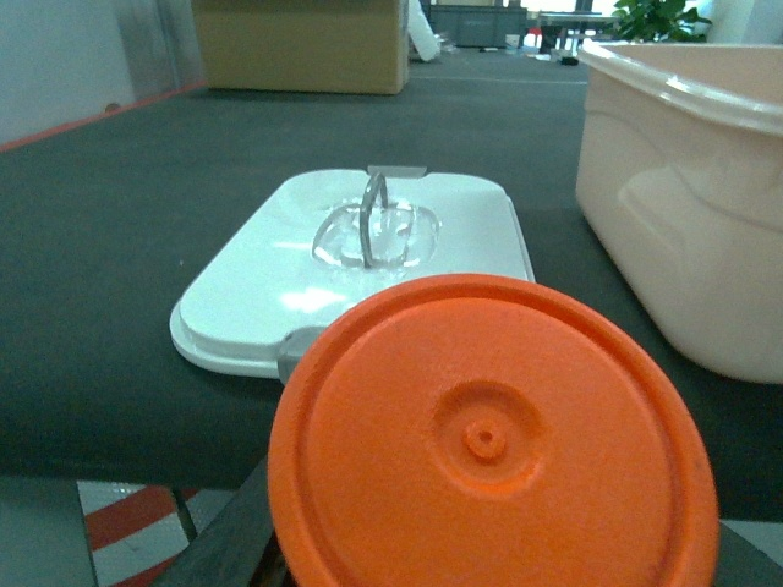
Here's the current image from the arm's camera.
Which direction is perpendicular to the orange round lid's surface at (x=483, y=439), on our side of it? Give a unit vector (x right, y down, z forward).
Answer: x=-0.02, y=-0.28, z=-0.96
